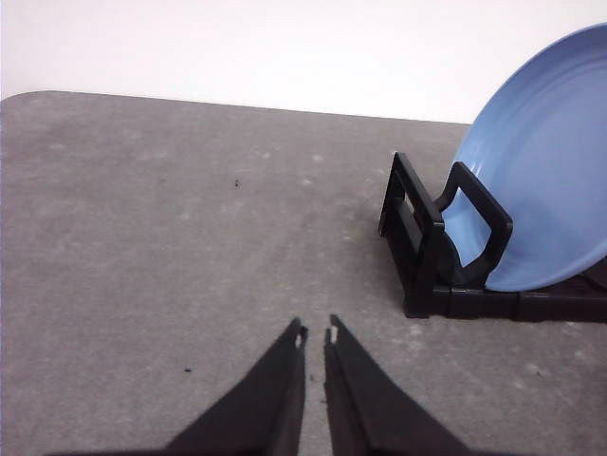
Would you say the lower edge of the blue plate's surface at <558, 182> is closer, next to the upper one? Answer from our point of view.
yes
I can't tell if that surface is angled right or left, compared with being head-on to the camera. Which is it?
left
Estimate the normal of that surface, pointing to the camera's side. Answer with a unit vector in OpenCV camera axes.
[-0.92, -0.33, -0.22]
